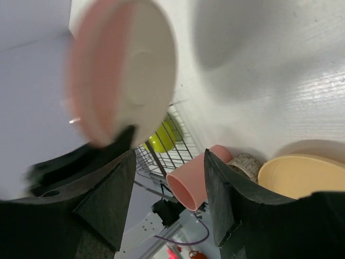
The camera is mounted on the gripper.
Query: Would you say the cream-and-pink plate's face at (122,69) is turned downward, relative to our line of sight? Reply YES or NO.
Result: YES
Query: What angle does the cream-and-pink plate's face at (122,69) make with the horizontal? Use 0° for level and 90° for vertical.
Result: 73°
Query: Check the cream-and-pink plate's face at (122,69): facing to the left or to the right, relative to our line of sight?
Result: to the right
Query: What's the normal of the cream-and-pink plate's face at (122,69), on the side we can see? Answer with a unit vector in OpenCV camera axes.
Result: [0.84, 0.27, -0.47]
